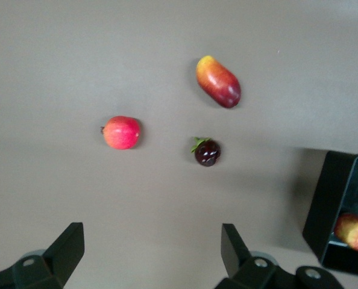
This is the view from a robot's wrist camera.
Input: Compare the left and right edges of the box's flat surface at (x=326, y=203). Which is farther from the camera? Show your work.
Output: Normal (right, down, forward): x=-0.97, y=-0.20, z=0.11
Result: left
